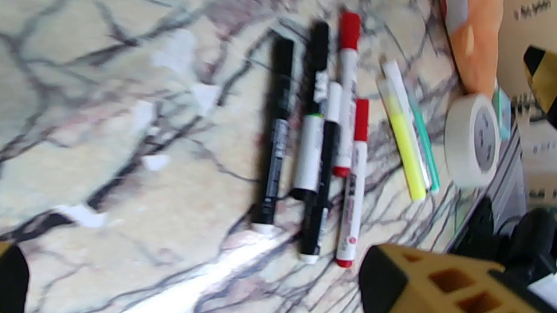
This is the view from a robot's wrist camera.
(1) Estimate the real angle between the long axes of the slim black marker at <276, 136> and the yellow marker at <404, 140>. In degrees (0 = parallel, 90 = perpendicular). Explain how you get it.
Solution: Ends: lower <264, 233>; upper <285, 37>
Axis, upper to lower (right, down, forward): (-0.10, 0.98, -0.17)
Other ends: upper <383, 80>; lower <421, 200>
Other axis, lower to upper: (-0.37, -0.90, -0.22)
Result: 36 degrees
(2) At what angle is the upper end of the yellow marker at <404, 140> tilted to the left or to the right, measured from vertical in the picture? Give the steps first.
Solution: Ends: upper <383, 80>; lower <421, 200>
Result: 17 degrees left
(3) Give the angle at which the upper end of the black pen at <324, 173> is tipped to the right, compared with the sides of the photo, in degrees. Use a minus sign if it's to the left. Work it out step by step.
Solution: Ends: upper <338, 82>; lower <304, 263>
Result: 11
